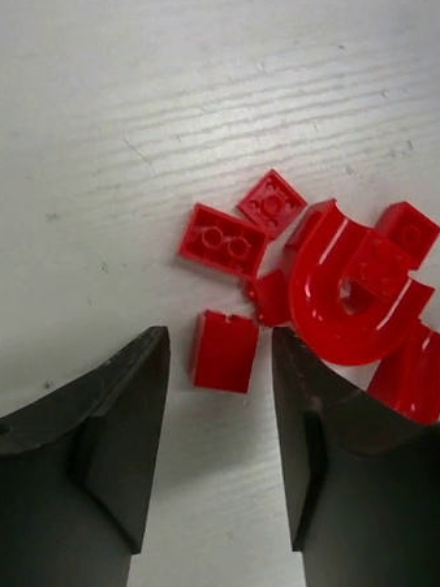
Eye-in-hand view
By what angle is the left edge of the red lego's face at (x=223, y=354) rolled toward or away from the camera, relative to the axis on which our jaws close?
toward the camera by 11 degrees
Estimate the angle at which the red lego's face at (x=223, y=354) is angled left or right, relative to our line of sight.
right by 9 degrees
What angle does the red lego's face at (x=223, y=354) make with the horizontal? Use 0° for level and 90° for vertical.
2 degrees
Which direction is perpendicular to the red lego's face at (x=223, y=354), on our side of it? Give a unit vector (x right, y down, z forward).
[0.14, 0.04, -0.99]
